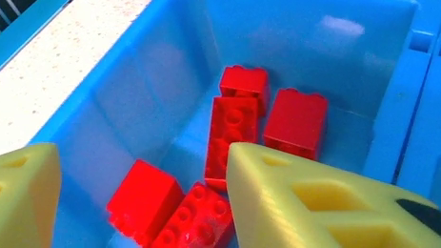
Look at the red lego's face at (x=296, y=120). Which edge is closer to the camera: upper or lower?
The lower edge
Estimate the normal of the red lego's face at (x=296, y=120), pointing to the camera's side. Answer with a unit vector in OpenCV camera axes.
(-0.17, -0.51, -0.84)
